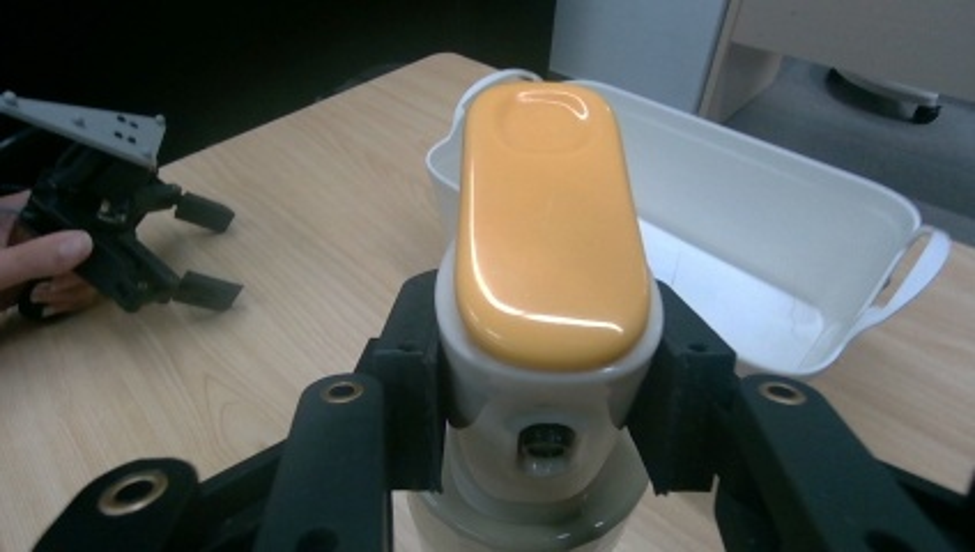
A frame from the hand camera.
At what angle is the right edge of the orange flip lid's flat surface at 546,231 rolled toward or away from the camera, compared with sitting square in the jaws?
Away by 1°

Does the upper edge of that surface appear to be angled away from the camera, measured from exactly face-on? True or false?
True

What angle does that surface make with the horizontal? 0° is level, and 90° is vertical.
12°

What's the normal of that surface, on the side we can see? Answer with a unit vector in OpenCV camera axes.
(0.03, -0.55, -0.84)

